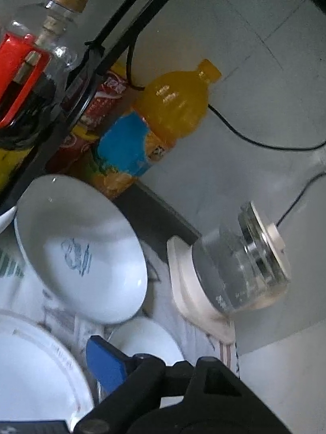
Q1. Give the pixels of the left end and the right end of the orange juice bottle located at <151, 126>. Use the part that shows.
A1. <87, 189> and <213, 65>

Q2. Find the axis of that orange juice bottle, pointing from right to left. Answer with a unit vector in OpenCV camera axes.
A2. x=-0.77, y=0.58, z=0.28

